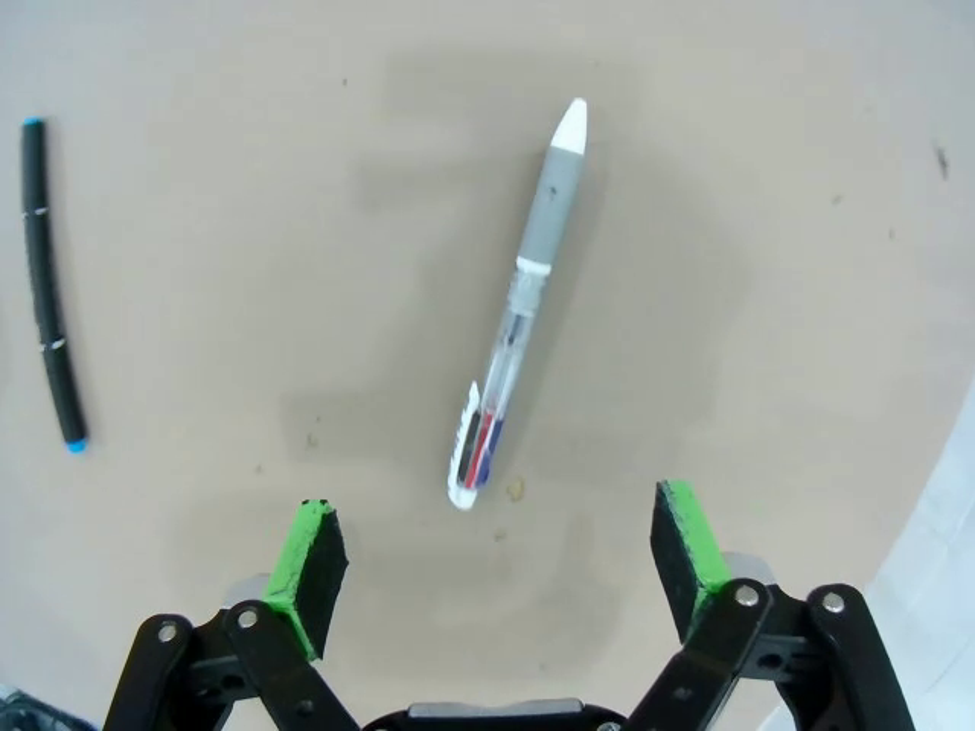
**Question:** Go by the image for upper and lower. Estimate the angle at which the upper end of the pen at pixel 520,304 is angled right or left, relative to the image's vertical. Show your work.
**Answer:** Ends: upper 582,99; lower 458,508
Result: Right by 17°.

